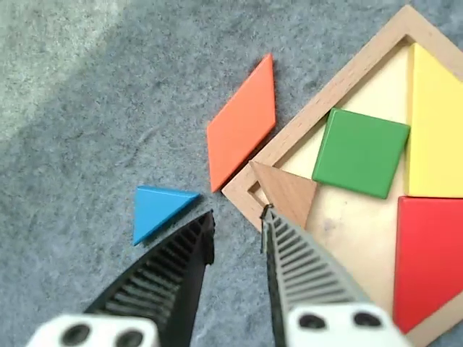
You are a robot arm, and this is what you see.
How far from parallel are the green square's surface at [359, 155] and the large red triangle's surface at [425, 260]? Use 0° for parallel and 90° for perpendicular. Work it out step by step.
Normal (right, down, forward): x=-0.20, y=0.07, z=-0.98
Other normal: x=-0.20, y=0.11, z=-0.97
Result: 3 deg
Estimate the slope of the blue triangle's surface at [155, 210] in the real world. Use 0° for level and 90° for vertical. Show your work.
Normal (right, down, forward): x=-0.20, y=0.08, z=-0.98
Up: x=-0.21, y=0.08, z=-0.97
Result: 1 deg
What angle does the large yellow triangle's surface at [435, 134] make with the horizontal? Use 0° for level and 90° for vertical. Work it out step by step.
Normal (right, down, forward): x=-0.18, y=0.06, z=-0.98
Up: x=-0.21, y=0.08, z=-0.97
Result: 2 deg
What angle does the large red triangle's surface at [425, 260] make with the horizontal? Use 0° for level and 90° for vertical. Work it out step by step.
Normal (right, down, forward): x=-0.20, y=0.11, z=-0.97
Up: x=-0.21, y=0.08, z=-0.97
Result: 2 deg
